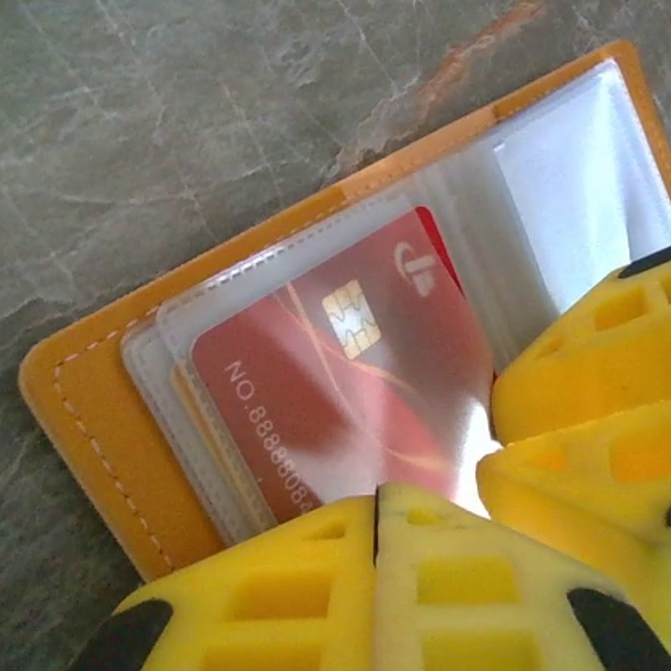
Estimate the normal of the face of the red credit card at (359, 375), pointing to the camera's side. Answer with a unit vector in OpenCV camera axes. (0.58, -0.07, -0.82)
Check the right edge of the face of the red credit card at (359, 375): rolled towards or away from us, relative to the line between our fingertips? Away
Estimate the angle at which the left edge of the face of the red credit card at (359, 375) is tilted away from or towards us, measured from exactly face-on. 37° towards
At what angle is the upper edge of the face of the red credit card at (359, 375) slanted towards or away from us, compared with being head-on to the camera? 1° away
